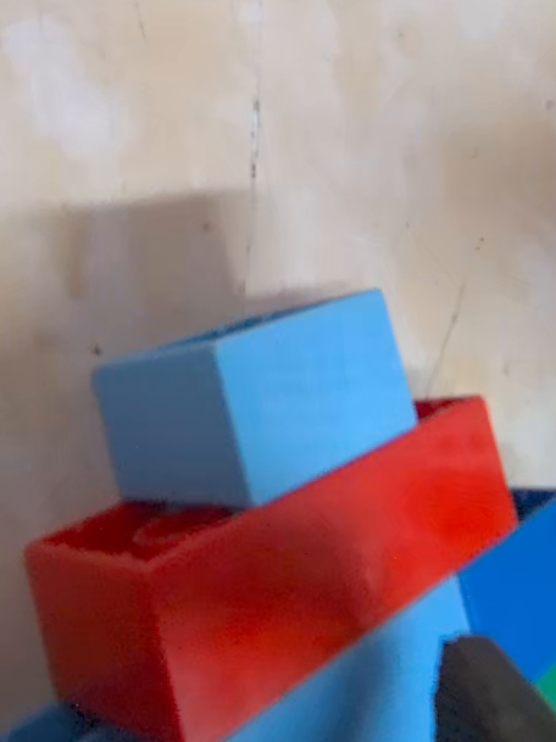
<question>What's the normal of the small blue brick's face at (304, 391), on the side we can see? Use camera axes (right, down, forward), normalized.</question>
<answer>(0.63, -0.09, -0.77)</answer>
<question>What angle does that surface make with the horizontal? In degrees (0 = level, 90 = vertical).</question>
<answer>2°</answer>
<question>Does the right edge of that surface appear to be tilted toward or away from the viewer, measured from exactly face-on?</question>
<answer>away from the viewer</answer>
